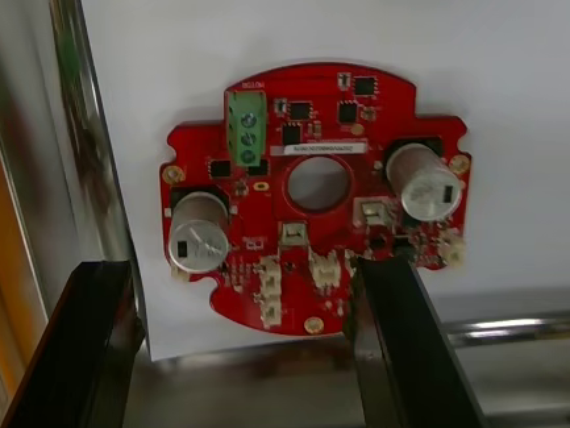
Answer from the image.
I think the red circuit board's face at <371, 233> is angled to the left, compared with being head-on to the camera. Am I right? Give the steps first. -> Normal (right, down, forward): x=0.12, y=0.53, z=-0.84
Result: no
